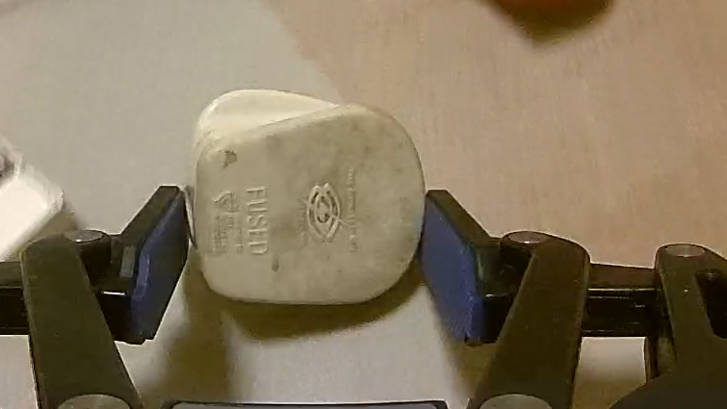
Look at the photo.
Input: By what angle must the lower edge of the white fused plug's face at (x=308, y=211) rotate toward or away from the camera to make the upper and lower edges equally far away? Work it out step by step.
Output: Normal (right, down, forward): x=0.15, y=0.27, z=-0.95
Result: Turn it 16 deg toward the camera
